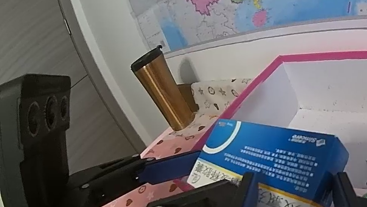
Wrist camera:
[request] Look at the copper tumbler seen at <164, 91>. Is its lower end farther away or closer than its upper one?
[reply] Farther away.
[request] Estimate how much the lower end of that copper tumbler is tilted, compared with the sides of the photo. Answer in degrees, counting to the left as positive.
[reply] -30
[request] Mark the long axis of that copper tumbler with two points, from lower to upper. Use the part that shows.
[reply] <185, 126> and <144, 54>
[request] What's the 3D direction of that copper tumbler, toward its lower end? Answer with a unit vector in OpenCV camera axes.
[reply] [0.49, 0.80, 0.36]
